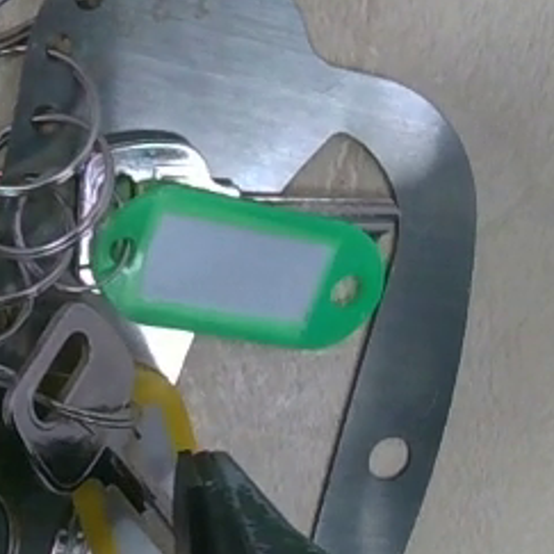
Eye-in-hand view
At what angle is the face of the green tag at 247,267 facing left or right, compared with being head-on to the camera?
Right by 21°
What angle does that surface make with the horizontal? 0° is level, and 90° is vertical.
3°
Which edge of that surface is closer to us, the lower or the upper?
Upper
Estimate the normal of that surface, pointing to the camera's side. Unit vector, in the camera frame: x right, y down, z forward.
[0.37, 0.25, -0.89]
